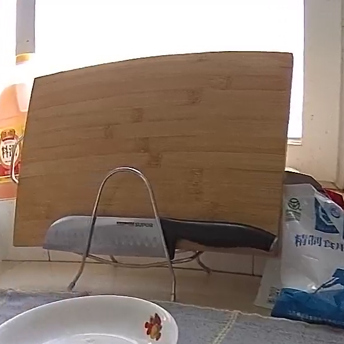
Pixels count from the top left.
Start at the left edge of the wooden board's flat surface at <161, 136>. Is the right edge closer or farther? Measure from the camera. closer
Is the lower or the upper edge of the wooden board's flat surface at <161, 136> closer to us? lower
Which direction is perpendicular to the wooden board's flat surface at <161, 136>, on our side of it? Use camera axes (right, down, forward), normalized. x=-0.35, y=-0.21, z=-0.91
